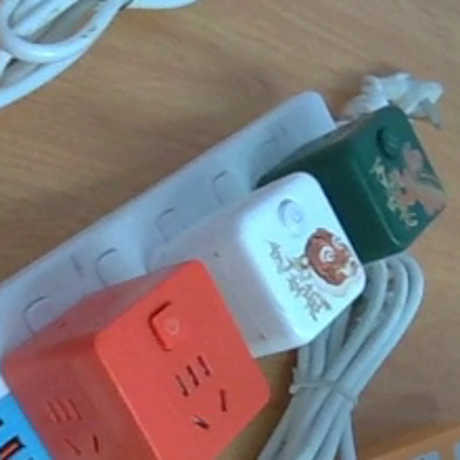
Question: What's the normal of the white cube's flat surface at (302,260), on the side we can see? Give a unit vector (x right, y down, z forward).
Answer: x=0.68, y=-0.29, z=-0.68

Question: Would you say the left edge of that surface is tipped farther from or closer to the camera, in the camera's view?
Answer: closer

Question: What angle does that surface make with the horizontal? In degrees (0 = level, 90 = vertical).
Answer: 2°

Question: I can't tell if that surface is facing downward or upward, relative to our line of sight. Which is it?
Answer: up

